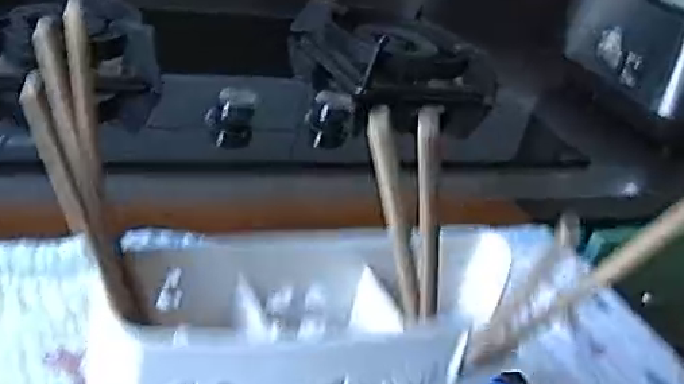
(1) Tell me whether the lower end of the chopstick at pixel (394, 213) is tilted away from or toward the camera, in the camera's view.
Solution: Away from the camera
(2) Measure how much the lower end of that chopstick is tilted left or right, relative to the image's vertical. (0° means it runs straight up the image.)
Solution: 10° right
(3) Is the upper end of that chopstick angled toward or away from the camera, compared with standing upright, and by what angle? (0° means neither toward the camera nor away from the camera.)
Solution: 16° toward the camera
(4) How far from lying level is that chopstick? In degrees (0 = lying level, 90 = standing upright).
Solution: 65°
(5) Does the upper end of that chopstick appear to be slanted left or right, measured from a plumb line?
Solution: Left
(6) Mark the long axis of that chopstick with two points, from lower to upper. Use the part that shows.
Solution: (412, 318) and (374, 107)
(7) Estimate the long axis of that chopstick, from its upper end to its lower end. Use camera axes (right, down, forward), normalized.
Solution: x=0.18, y=0.78, z=0.60
